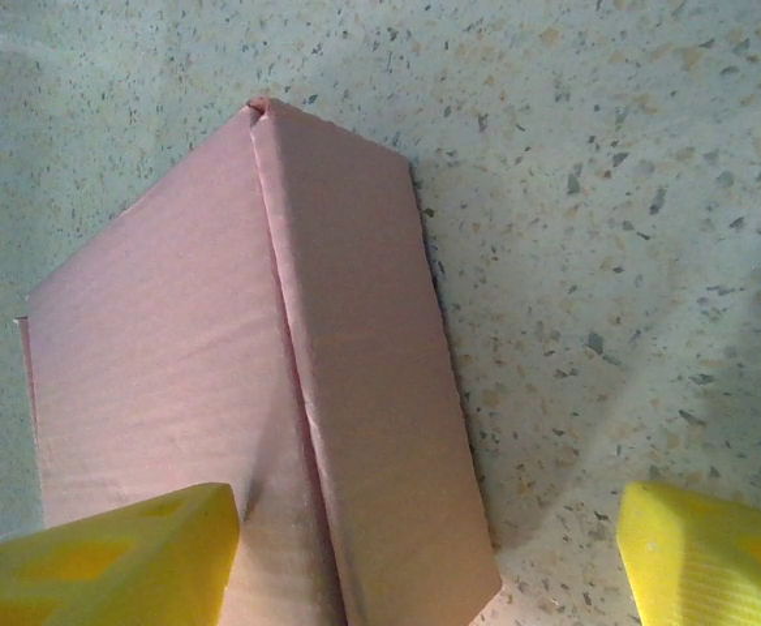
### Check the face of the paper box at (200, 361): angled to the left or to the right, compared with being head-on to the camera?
left

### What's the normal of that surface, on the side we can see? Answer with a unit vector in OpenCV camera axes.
(-0.67, 0.01, -0.74)

